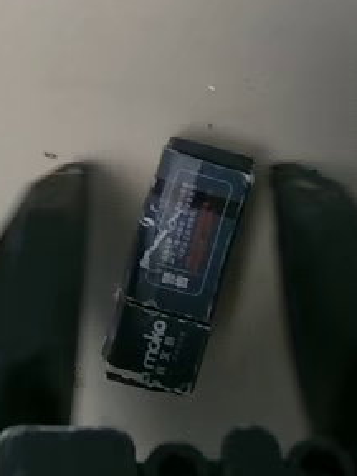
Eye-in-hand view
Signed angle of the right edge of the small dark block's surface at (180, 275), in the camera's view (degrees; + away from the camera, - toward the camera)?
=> 5
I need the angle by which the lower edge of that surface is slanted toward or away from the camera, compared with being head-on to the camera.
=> 10° away from the camera
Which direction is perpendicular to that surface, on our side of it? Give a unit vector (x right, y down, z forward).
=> x=0.09, y=0.12, z=-0.99
